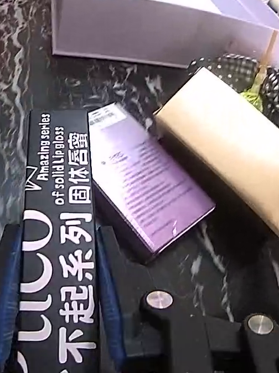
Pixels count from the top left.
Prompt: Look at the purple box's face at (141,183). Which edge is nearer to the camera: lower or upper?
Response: Lower.

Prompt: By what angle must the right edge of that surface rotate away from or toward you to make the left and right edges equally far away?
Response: Turn it toward me by 21 degrees.

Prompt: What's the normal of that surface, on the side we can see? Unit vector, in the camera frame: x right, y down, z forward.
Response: [0.30, -0.55, -0.78]

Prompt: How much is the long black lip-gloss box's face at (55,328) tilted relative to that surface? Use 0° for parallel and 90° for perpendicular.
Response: 6 degrees.

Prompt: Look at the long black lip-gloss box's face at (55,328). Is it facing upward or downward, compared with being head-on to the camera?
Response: Up.

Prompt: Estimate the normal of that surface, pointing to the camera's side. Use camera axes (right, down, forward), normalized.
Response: [0.19, -0.55, -0.81]

